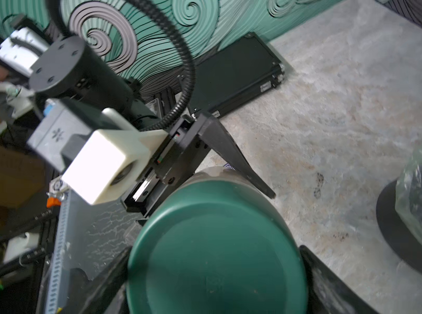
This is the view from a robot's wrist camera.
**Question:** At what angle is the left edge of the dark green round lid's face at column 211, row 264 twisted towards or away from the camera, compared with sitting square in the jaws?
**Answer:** 3 degrees away from the camera

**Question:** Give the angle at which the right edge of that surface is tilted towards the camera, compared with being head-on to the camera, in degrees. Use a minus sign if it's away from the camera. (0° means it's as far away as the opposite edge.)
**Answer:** 4

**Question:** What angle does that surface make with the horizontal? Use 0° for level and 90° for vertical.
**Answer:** 32 degrees

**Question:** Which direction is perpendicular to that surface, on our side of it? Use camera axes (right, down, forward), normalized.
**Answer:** x=-0.06, y=0.07, z=-1.00

